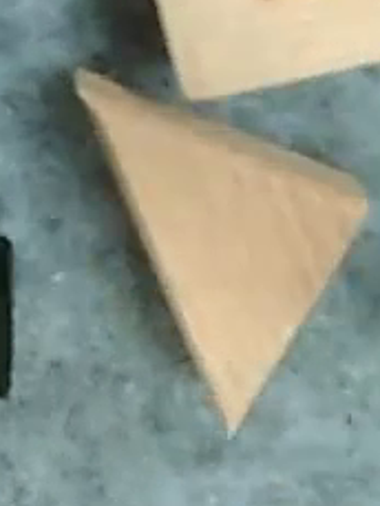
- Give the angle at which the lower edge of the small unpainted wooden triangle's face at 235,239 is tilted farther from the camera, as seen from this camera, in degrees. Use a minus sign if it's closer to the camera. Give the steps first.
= Normal (right, down, forward): [0.09, 0.48, -0.87]
Result: 28
